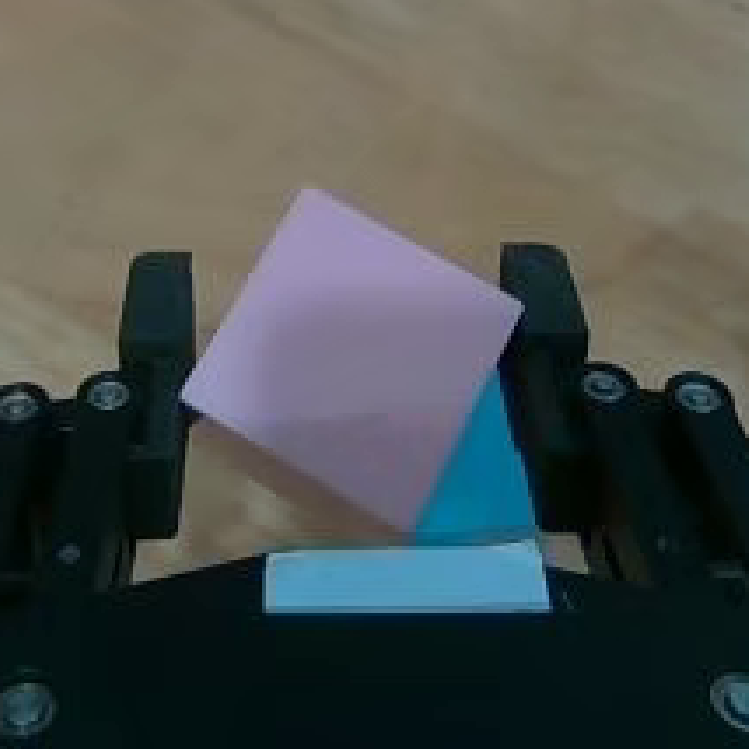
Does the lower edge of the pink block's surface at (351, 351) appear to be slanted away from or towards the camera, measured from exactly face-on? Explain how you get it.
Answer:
Normal (right, down, forward): [0.09, -0.19, -0.98]
Result: towards
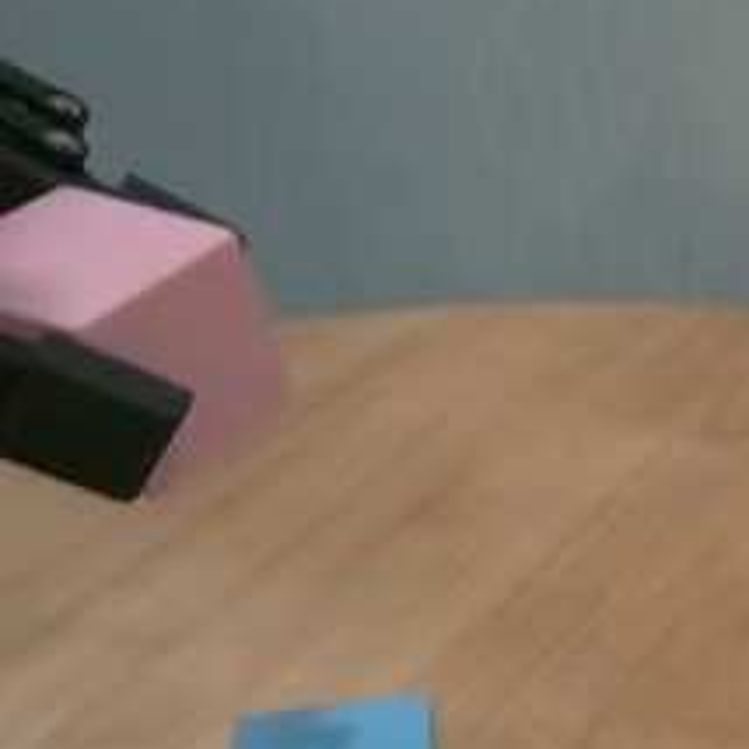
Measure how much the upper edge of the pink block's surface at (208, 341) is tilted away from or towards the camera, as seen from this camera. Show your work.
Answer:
Normal (right, down, forward): [0.72, 0.09, -0.69]
Result: towards by 6°
